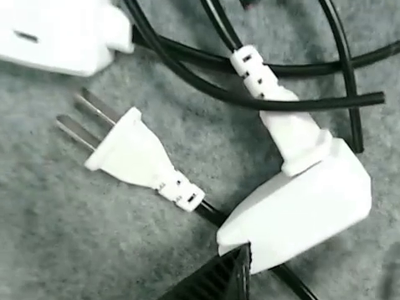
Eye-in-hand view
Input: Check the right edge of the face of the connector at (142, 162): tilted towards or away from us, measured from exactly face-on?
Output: towards
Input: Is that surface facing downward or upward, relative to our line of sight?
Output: down
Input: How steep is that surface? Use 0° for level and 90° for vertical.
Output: 3 degrees
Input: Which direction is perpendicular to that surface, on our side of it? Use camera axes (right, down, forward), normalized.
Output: [-0.17, 0.27, -0.95]
